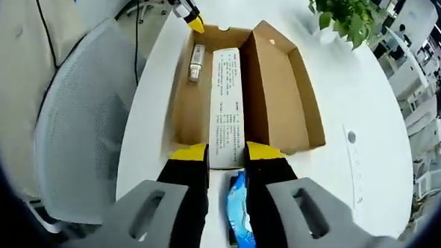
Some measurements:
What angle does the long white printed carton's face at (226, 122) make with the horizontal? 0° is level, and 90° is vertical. 10°
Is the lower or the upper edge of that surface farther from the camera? upper
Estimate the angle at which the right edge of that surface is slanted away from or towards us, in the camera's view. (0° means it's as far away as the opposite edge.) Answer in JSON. {"direction": "towards", "degrees": 2}
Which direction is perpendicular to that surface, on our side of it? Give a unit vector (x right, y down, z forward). (-0.07, -0.35, -0.93)
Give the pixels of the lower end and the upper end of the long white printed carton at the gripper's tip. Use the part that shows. (227, 170) and (226, 48)
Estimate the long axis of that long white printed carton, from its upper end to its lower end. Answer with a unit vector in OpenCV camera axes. (-0.02, 0.94, -0.34)
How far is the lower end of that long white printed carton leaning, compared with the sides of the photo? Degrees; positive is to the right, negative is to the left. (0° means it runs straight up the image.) 0
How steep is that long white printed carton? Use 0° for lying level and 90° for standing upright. 0°
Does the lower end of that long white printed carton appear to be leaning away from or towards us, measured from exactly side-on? towards
